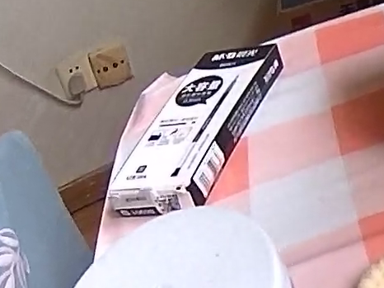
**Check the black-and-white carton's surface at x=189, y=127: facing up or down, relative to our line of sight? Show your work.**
Normal (right, down, forward): x=-0.37, y=-0.78, z=-0.50
Result: up

